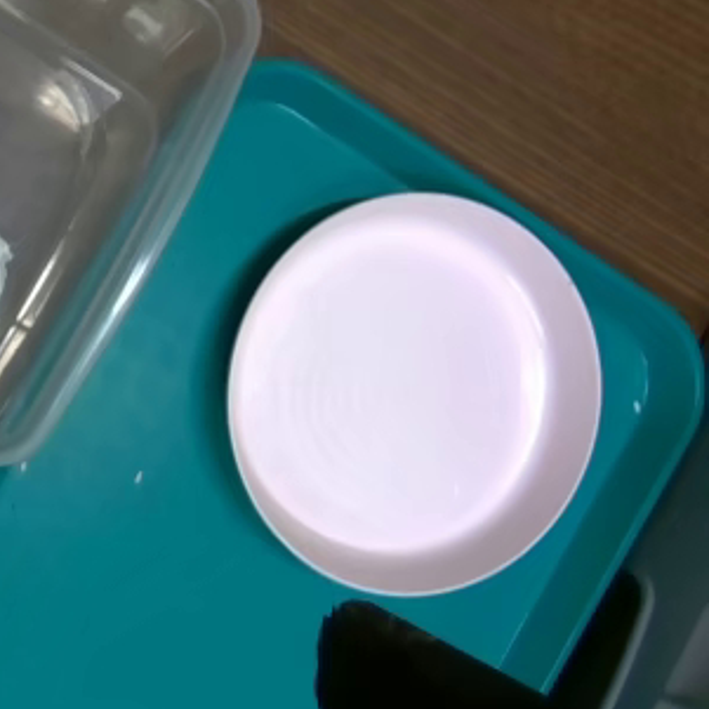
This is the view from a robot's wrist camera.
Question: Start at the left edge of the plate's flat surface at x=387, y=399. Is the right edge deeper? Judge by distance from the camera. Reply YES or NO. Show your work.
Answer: Normal (right, down, forward): [0.56, 0.03, -0.83]
Result: YES

